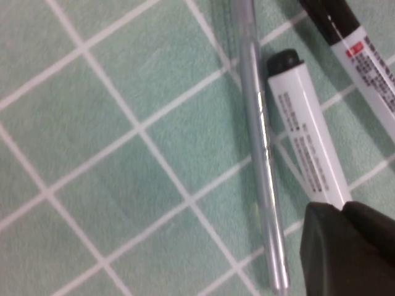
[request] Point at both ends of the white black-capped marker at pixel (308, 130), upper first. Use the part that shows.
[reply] (281, 51) and (335, 210)
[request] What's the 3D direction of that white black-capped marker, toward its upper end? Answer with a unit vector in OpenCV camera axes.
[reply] x=-0.36, y=-0.93, z=-0.13
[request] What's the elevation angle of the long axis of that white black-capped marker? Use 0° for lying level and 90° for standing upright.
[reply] 0 deg
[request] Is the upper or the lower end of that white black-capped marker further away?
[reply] lower
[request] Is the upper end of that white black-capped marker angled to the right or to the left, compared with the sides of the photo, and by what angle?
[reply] left by 19 deg
